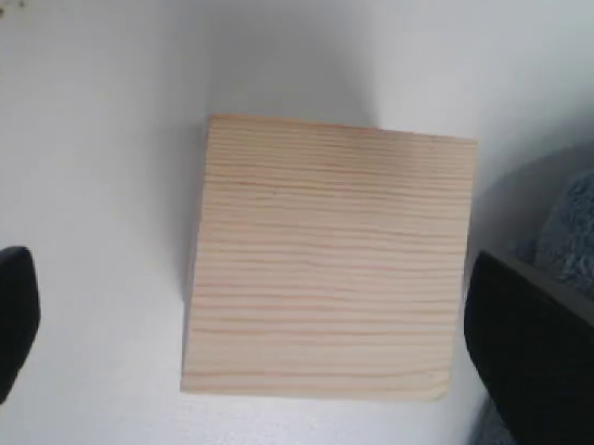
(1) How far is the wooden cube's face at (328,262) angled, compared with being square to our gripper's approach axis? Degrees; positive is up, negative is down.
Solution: 21
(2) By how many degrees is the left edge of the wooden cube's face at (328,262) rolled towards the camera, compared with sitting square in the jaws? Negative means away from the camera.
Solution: 3
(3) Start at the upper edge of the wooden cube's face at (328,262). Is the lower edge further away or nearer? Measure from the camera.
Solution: Further away
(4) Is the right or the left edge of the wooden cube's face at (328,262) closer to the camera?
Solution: The left edge
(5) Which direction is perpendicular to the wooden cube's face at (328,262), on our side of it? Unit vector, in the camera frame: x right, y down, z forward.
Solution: x=0.17, y=0.10, z=-0.98
